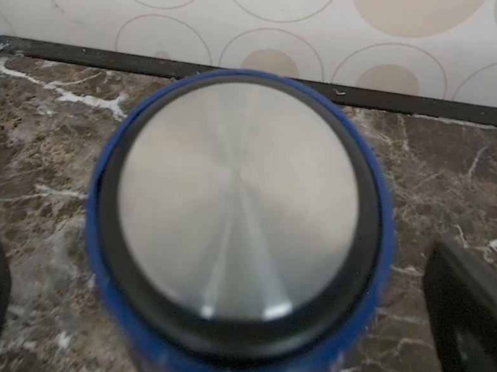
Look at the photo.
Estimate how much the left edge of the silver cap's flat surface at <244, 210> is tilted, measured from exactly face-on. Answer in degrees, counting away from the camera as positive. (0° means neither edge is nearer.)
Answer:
-4
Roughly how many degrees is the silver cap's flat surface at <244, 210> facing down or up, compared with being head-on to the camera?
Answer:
up by 24°
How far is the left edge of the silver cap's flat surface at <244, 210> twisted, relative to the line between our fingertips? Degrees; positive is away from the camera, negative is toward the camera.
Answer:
0
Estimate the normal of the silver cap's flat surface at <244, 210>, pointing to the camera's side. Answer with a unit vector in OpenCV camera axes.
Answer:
(0.06, -0.44, -0.89)
